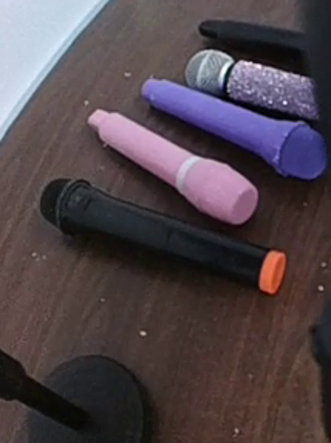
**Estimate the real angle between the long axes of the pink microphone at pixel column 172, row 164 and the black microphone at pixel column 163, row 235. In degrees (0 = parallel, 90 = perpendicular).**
18 degrees

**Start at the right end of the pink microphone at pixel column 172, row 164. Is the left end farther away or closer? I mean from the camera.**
farther away

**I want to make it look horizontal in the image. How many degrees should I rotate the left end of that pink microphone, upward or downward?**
turn it down by 31 degrees

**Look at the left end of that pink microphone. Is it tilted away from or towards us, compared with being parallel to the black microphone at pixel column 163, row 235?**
away

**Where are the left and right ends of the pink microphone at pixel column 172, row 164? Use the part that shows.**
column 91, row 114 and column 254, row 212

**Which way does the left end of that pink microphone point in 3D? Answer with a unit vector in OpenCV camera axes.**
x=-0.63, y=-0.41, z=0.66

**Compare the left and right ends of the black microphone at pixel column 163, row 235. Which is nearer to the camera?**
right

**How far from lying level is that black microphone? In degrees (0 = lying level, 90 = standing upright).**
4 degrees

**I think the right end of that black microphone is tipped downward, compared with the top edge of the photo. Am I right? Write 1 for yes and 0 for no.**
1

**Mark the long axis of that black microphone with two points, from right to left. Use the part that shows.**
column 283, row 275 and column 42, row 191

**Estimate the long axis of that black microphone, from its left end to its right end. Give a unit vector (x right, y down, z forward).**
x=0.84, y=0.27, z=-0.47

